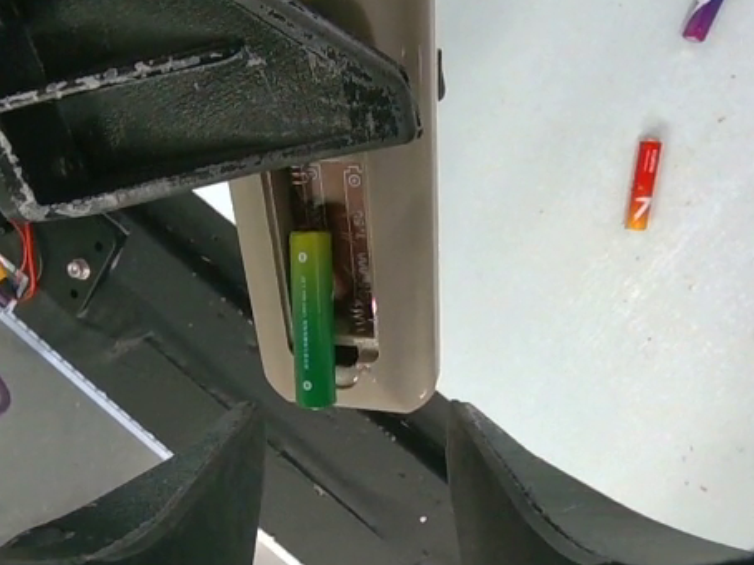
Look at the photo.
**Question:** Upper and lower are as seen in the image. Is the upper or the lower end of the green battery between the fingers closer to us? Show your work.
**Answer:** Ends: lower (318, 408); upper (308, 231)
Axis, upper to lower (right, down, forward): (0.03, 0.97, 0.24)
Result: Upper

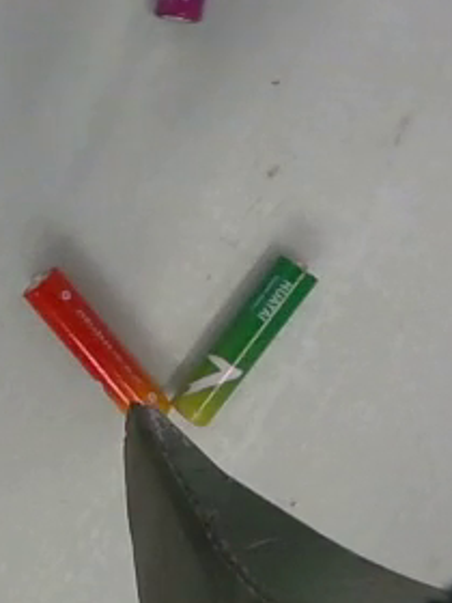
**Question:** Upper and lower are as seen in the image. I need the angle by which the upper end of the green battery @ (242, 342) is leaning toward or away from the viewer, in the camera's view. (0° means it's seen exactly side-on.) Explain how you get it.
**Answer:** Ends: upper (302, 267); lower (183, 416)
Axis, lower to upper (right, down, forward): (0.61, -0.79, -0.06)
Result: 5 degrees toward

